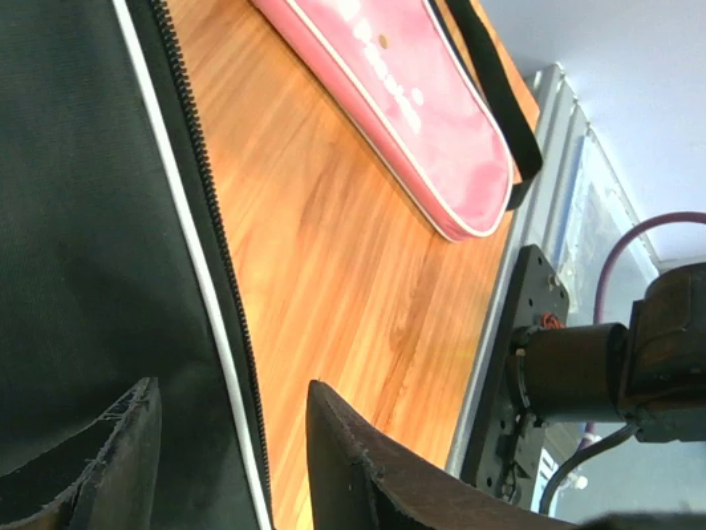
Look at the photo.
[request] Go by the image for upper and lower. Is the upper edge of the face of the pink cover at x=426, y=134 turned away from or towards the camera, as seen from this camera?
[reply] away from the camera
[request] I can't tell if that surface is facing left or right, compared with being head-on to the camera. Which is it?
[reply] right
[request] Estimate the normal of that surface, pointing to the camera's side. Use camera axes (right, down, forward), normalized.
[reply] x=0.75, y=-0.23, z=-0.63
